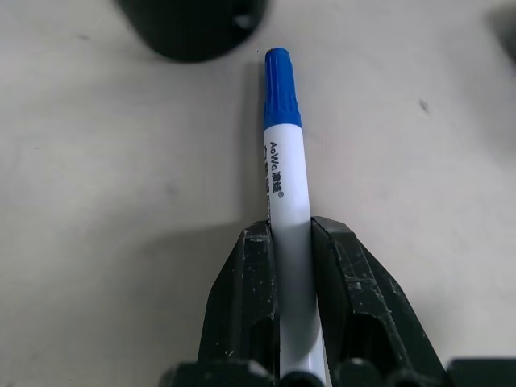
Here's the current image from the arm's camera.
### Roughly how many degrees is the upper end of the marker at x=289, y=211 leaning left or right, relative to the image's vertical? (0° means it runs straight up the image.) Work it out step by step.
Ends: upper x=274, y=48; lower x=305, y=383
Result: 5 deg left

